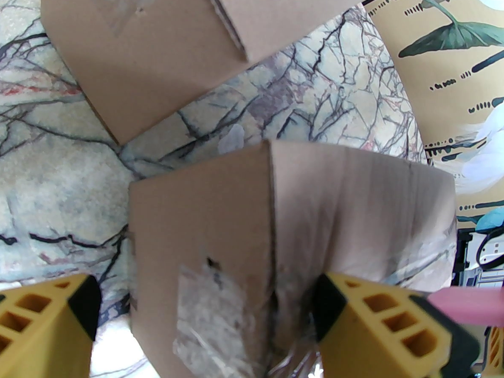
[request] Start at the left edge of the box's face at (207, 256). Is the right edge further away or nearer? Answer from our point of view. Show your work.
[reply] Normal (right, down, forward): [-0.75, 0.04, -0.66]
Result: Nearer.
